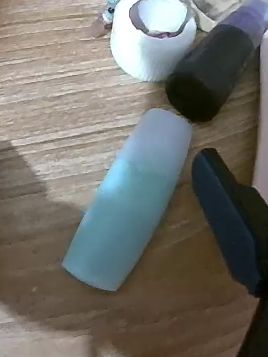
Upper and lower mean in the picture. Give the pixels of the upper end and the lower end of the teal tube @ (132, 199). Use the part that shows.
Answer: (173, 111) and (85, 284)
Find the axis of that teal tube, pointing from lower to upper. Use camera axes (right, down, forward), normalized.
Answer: x=0.41, y=-0.85, z=0.33
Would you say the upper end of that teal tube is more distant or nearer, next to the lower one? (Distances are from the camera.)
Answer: more distant
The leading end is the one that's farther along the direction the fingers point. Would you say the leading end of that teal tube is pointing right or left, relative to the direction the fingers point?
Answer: right
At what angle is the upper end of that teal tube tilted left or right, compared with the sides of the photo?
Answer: 27° right
